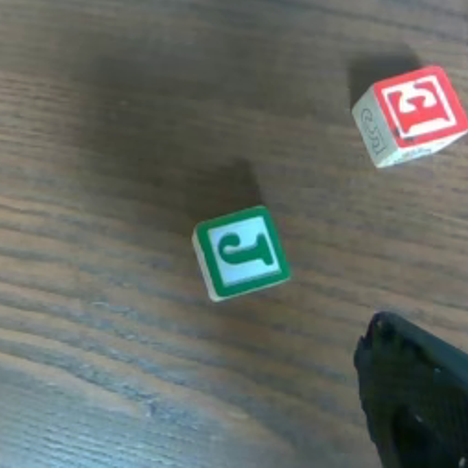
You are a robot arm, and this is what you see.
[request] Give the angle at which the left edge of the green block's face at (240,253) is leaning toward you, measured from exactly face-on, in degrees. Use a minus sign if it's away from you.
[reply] 7
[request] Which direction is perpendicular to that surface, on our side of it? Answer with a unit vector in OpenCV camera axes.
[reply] (0.10, -0.15, -0.98)
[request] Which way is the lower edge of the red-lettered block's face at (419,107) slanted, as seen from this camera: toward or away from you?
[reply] Toward me
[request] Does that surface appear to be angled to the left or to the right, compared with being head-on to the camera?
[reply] To the right
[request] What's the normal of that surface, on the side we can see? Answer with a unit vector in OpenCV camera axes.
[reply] (0.09, -0.14, -0.99)
